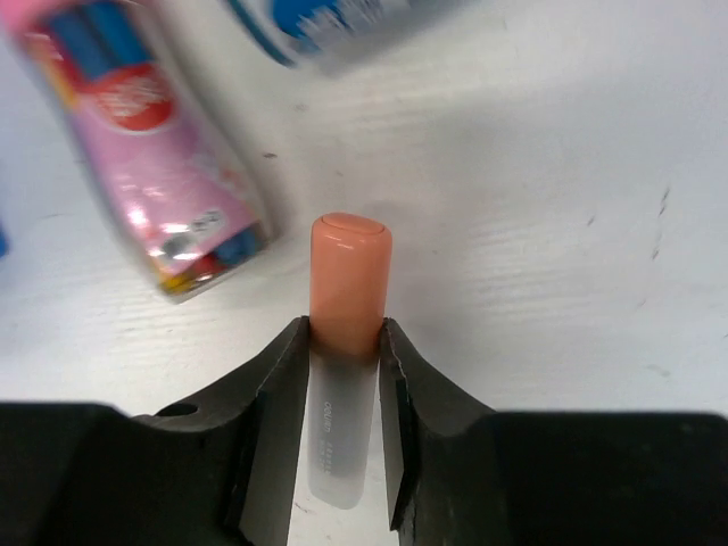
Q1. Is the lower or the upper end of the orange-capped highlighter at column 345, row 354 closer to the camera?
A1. The upper end

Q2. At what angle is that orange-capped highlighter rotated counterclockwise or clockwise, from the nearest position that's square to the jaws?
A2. 4 degrees clockwise

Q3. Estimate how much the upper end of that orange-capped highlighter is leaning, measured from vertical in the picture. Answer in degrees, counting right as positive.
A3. 3

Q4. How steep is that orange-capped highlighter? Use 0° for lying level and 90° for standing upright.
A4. 6 degrees

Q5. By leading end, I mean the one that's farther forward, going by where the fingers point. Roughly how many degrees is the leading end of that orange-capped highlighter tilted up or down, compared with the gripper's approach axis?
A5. 65 degrees up

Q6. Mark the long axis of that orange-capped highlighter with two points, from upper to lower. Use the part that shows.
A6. column 353, row 214 and column 336, row 507

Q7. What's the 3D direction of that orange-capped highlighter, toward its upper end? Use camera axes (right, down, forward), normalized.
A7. [0.07, -0.90, -0.42]

